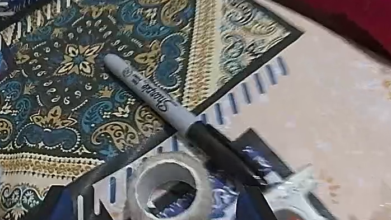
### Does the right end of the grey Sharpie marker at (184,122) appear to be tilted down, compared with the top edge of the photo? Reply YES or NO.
YES

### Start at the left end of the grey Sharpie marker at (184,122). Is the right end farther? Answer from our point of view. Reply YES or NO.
NO

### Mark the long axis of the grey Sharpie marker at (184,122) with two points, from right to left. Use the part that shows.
(263,188) and (104,56)

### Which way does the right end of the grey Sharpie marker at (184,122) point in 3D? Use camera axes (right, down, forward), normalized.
x=0.70, y=0.55, z=-0.46

